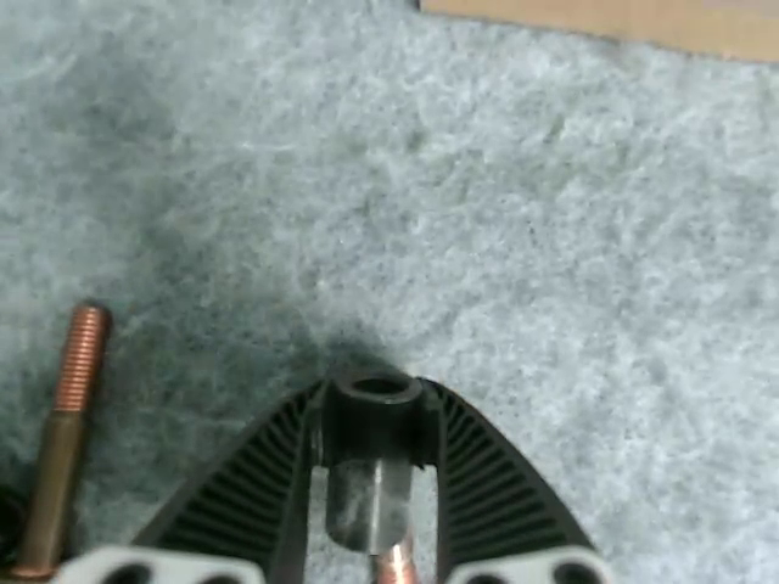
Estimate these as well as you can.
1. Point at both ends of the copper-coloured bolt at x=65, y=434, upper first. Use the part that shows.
x=95, y=305 and x=35, y=578
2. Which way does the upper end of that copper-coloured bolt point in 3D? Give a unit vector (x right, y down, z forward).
[0.12, -0.97, 0.21]
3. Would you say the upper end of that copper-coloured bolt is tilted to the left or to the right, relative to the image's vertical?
right
